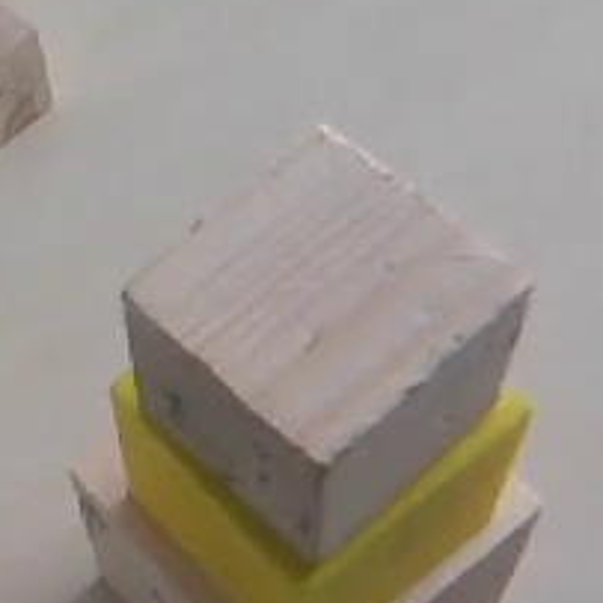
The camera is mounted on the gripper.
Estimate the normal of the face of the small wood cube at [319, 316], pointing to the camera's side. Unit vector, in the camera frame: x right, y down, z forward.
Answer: [0.02, -0.51, -0.86]
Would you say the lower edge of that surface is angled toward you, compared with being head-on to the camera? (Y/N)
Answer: Y
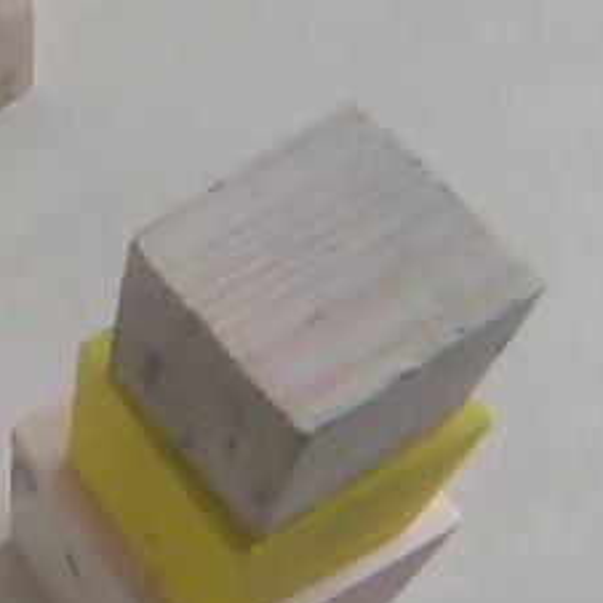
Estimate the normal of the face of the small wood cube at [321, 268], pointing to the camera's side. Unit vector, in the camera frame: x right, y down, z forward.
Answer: [0.17, -0.52, -0.84]
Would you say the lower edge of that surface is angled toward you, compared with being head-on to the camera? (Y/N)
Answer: Y
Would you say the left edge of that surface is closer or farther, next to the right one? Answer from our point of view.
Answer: closer
